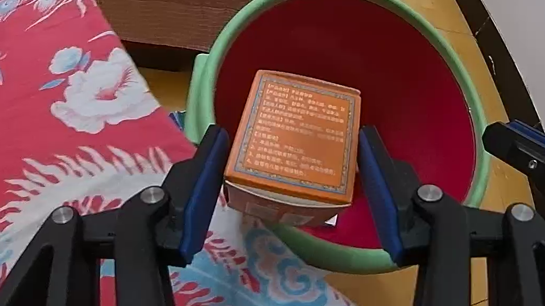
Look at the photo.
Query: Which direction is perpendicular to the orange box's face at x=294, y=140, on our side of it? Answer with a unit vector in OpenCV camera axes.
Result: x=0.09, y=-0.38, z=-0.92
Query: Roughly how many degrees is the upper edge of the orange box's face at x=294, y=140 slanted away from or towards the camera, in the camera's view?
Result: 25 degrees away
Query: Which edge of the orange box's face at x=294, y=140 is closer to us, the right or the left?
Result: Left
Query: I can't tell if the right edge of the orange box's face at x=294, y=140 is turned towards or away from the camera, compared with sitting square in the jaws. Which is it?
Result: Away
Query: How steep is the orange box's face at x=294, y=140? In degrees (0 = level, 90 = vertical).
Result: 3 degrees
